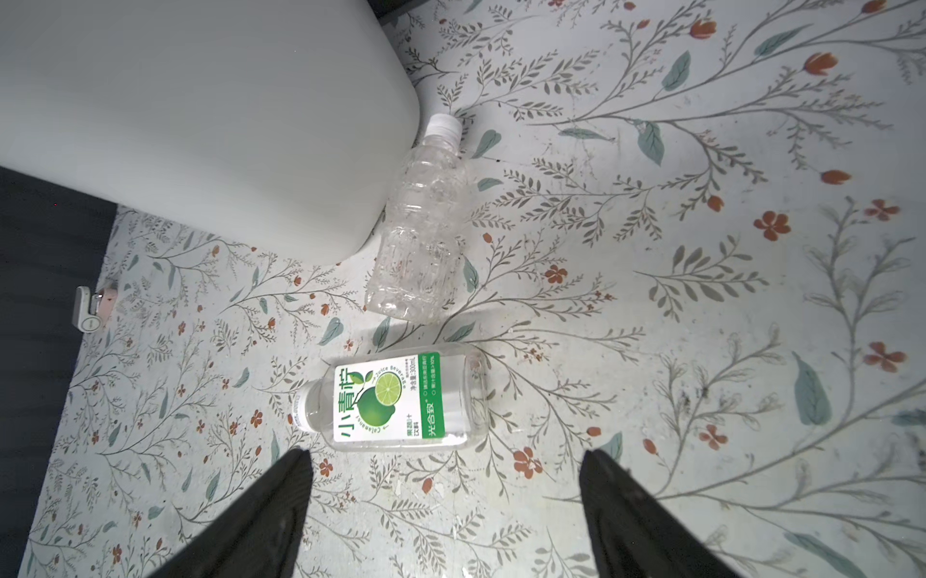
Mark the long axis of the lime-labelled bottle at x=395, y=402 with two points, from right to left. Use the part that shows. x=489, y=393 and x=292, y=413
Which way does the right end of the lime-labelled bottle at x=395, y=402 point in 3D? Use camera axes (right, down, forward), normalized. x=0.93, y=-0.20, z=-0.32
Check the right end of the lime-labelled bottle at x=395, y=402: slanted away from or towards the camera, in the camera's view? towards the camera
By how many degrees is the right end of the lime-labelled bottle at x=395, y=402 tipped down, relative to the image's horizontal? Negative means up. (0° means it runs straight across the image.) -6
